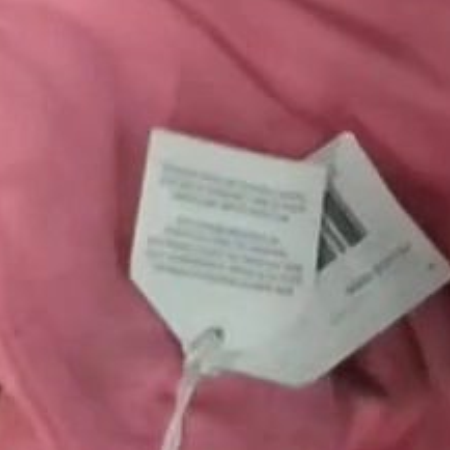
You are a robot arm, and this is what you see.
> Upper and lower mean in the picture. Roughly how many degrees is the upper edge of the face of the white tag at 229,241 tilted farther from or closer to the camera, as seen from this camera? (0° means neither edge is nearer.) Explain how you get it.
Normal (right, down, forward): [0.39, -0.17, -0.91]
Result: Farther from the camera by 10°
